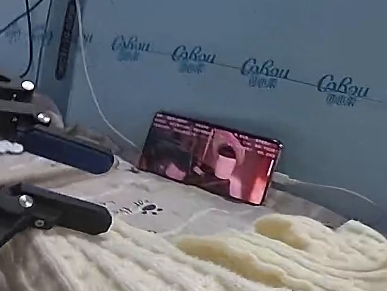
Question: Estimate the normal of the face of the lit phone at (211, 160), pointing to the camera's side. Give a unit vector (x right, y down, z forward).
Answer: x=-0.40, y=-0.26, z=-0.88

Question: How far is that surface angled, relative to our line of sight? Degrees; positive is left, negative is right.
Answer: 22

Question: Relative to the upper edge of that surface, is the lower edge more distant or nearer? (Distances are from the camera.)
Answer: nearer

